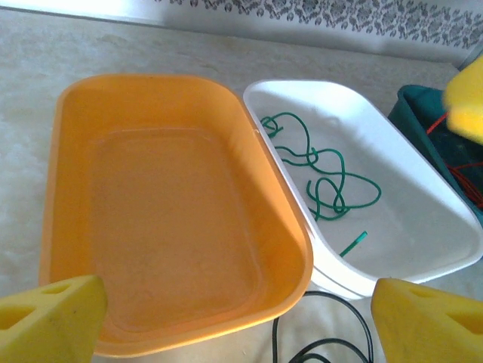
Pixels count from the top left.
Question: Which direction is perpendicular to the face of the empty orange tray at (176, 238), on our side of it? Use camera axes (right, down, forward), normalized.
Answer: (0.22, -0.64, -0.74)

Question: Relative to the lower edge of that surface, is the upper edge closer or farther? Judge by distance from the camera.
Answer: farther

